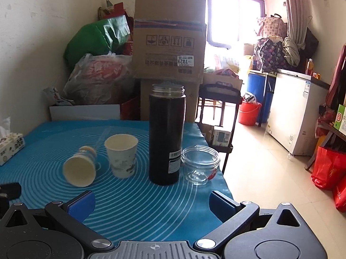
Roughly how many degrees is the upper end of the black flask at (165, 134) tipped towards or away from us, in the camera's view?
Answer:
22 degrees towards
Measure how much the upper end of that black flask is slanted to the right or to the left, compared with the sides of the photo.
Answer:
6 degrees right
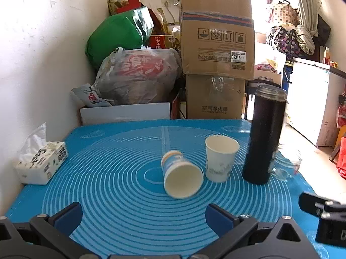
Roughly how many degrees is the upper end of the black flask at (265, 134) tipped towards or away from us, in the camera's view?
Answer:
20 degrees towards
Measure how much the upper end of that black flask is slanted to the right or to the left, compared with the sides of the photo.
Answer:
10 degrees right
